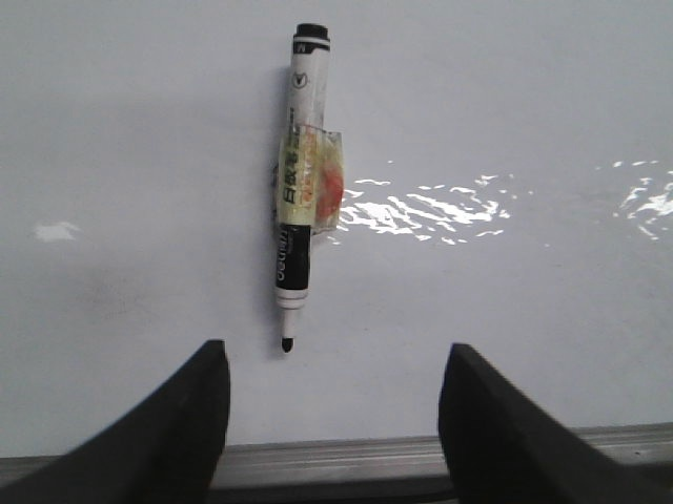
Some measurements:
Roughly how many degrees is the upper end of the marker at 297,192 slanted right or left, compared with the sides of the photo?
Right by 4°.

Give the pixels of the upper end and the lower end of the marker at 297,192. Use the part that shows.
309,23 and 285,352

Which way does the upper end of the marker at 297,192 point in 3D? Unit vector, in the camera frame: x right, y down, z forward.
[0.08, -0.98, -0.19]

